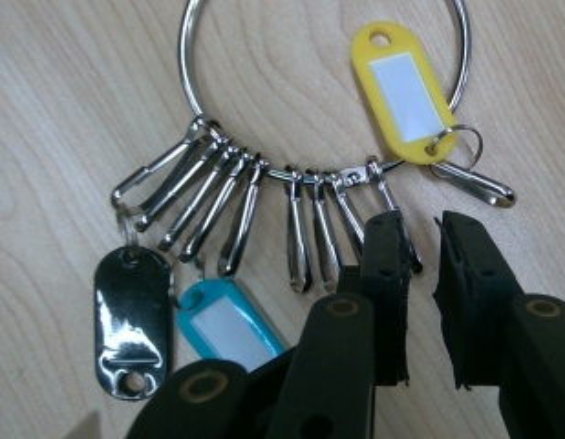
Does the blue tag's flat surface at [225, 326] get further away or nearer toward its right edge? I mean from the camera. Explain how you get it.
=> Normal (right, down, forward): [-0.24, -0.01, -0.97]
Result: Nearer
